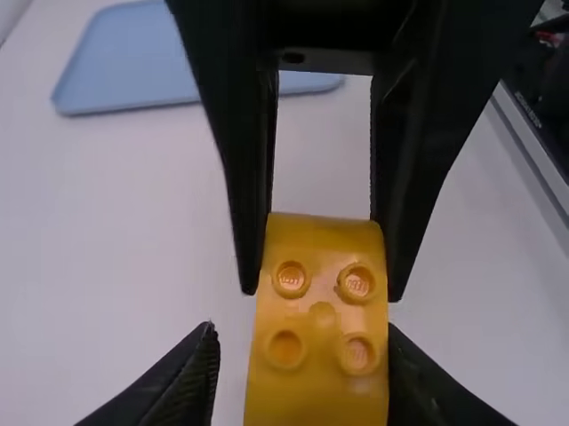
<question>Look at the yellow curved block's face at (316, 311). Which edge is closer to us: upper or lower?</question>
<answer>The lower edge</answer>
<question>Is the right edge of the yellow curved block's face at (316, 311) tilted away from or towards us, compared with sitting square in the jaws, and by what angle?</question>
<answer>3° away from us</answer>
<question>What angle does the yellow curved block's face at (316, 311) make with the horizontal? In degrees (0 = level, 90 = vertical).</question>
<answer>11°</answer>
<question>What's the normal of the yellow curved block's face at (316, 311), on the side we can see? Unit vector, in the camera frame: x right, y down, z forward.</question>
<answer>[0.02, -0.41, -0.91]</answer>
